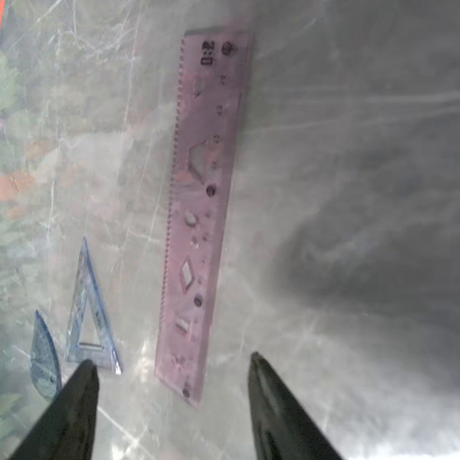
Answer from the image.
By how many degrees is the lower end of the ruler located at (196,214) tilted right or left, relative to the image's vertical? left by 6°
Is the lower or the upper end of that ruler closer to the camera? upper
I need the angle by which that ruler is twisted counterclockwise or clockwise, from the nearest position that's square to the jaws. clockwise by 4°
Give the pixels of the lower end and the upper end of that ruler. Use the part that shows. (177,401) and (216,30)
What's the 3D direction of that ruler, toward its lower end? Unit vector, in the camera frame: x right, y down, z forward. [-0.14, 0.93, 0.34]
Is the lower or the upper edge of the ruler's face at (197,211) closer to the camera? upper
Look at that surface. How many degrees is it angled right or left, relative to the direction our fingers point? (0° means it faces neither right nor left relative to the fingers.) left by 43°
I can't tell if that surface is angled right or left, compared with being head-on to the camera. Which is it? left
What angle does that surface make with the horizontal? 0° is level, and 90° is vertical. 0°
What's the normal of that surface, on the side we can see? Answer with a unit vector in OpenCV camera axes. [-0.51, 0.23, -0.83]
